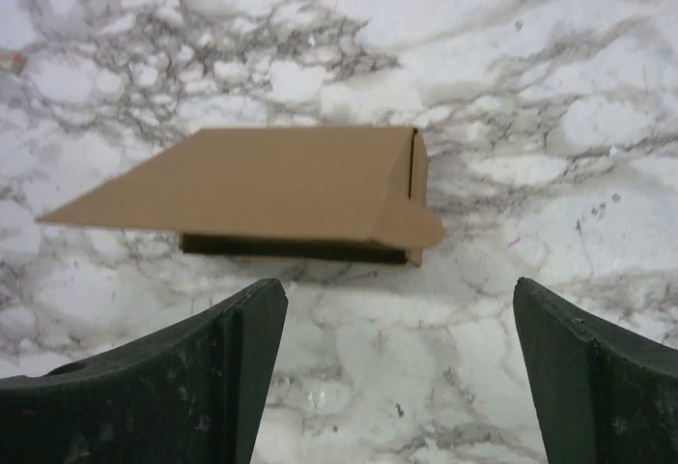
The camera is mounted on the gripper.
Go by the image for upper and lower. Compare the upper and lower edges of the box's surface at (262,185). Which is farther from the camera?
The upper edge.
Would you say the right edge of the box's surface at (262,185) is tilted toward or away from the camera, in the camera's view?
Toward the camera.
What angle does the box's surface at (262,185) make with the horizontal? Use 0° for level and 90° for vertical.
48 deg.
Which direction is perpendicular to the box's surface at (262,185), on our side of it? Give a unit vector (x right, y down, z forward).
(-0.14, -0.84, -0.52)
